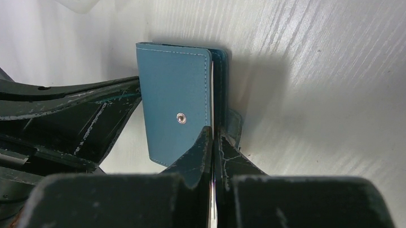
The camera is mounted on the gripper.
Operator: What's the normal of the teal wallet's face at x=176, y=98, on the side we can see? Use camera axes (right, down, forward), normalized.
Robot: x=-0.59, y=0.34, z=-0.73
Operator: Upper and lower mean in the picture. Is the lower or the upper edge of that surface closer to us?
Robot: upper
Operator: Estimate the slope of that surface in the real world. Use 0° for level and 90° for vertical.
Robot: 2°
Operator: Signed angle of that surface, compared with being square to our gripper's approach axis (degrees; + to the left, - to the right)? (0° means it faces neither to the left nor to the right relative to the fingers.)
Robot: 37
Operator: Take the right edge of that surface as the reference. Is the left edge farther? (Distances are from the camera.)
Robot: yes
